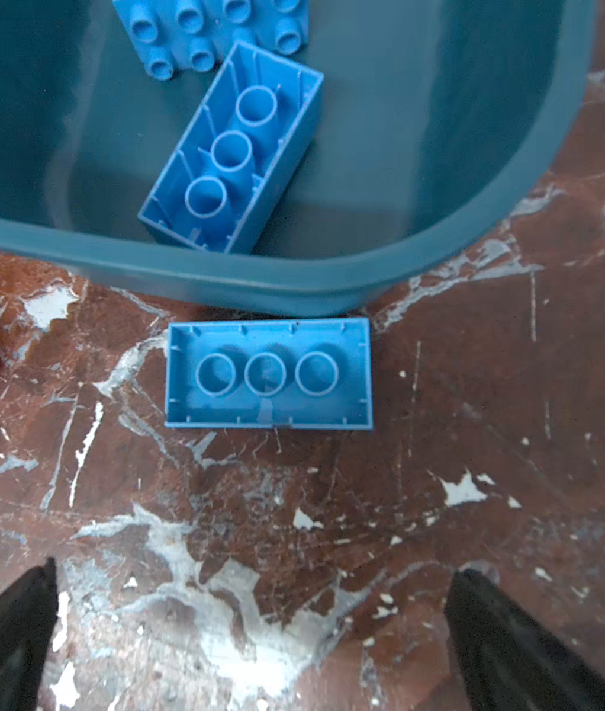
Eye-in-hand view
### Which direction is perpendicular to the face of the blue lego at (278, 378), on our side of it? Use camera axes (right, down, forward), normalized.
[-0.05, -0.19, -0.98]

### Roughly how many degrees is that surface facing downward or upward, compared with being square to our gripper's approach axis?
38° upward

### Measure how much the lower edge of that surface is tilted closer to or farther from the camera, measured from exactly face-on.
8° closer to the camera

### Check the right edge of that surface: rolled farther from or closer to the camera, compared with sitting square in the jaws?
Closer to the camera

